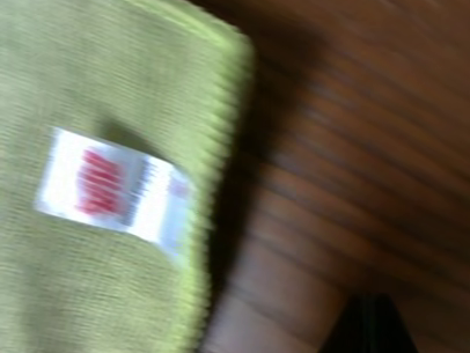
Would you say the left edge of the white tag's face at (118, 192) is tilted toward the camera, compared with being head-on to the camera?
no
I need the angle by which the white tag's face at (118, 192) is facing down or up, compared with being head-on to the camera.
8 degrees down
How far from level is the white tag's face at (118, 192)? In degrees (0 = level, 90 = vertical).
1 degree
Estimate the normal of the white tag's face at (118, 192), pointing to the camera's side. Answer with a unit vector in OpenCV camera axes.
[-0.27, 0.08, -0.96]
